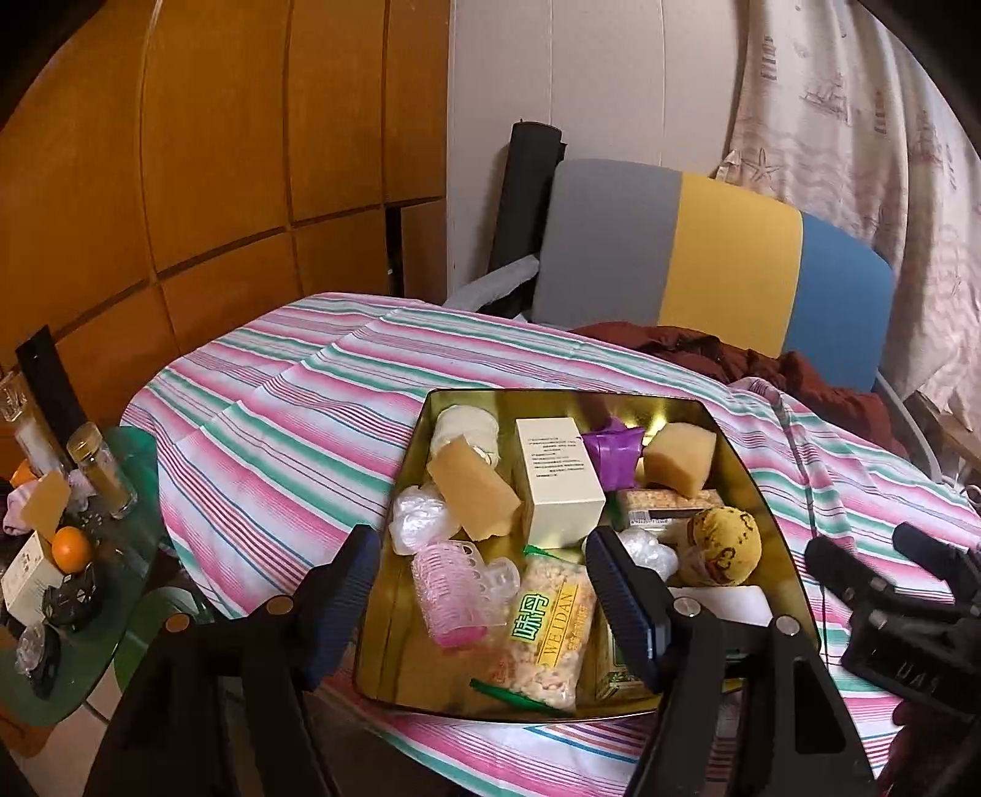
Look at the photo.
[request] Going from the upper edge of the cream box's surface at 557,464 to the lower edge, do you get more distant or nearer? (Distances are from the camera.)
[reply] Nearer.
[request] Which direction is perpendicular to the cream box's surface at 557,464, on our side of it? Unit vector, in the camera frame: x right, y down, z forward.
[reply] x=0.02, y=-0.85, z=-0.53
